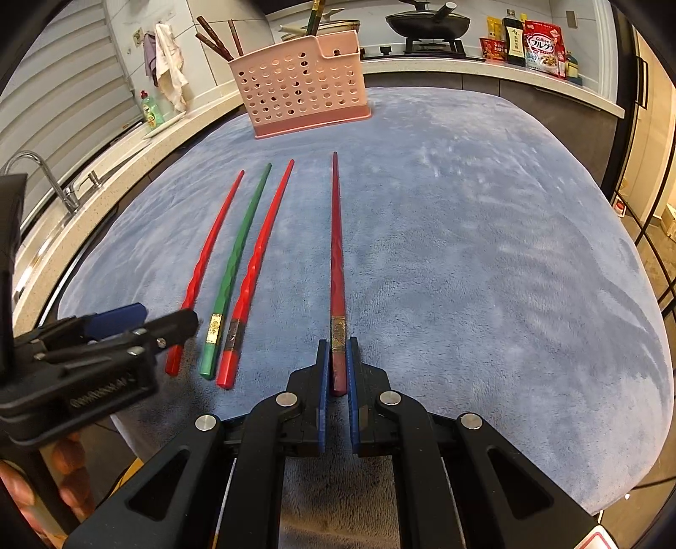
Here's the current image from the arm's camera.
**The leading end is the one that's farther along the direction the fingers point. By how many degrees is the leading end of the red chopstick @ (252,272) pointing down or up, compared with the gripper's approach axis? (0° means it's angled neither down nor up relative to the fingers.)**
Up by 37 degrees.

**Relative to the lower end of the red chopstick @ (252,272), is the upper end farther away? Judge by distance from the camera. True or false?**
True.

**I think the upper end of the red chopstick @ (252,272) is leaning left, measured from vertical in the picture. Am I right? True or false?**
False.

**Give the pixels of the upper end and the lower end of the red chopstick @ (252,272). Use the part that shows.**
(293,160) and (223,388)

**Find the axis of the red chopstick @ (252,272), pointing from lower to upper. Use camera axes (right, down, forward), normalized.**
x=0.04, y=-0.77, z=0.64

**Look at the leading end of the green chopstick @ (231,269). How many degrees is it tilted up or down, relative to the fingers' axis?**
Up by 36 degrees.

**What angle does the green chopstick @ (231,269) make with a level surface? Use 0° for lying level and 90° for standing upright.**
1 degree.

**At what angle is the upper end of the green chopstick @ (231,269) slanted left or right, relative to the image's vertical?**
Right by 17 degrees.

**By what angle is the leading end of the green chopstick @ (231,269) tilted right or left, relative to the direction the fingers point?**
Left by 3 degrees.

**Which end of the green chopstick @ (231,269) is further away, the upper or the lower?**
Upper.

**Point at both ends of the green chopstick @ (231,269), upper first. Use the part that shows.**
(270,163) and (205,378)

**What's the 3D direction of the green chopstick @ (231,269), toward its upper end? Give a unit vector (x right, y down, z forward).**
x=-0.03, y=-0.75, z=0.66

